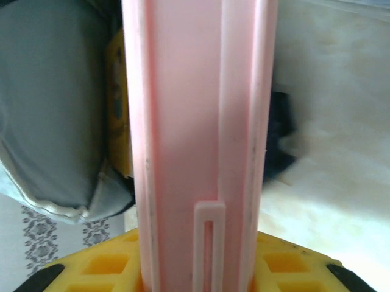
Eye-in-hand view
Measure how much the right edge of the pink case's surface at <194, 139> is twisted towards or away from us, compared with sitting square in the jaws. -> towards by 1 degree
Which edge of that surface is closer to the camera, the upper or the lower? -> upper
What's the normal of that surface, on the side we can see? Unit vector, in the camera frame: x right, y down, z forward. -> [-0.01, 0.18, -0.98]
